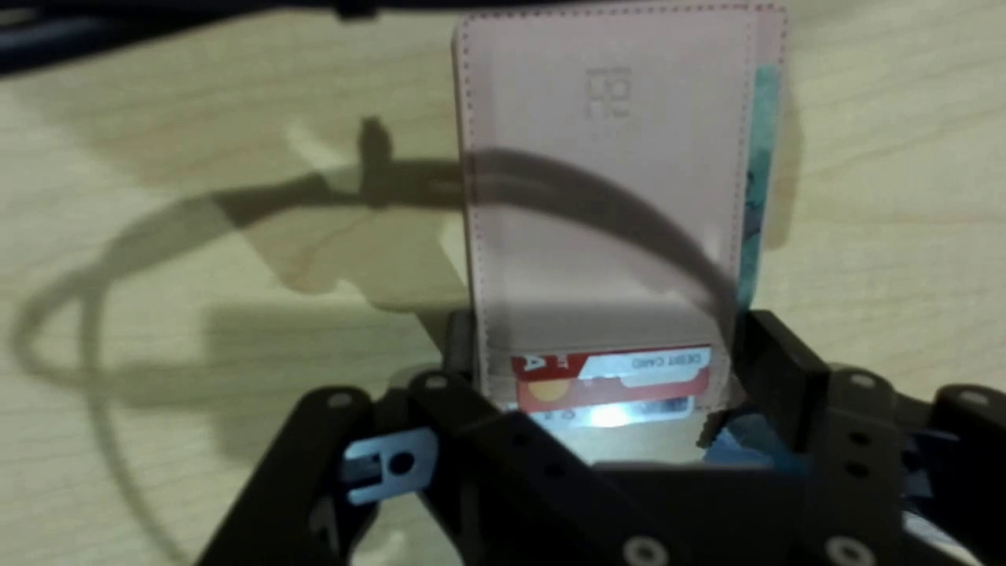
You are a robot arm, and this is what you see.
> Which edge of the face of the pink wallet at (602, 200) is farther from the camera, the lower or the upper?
the lower edge
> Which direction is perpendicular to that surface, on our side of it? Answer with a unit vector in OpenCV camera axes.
[0.06, 0.33, -0.94]
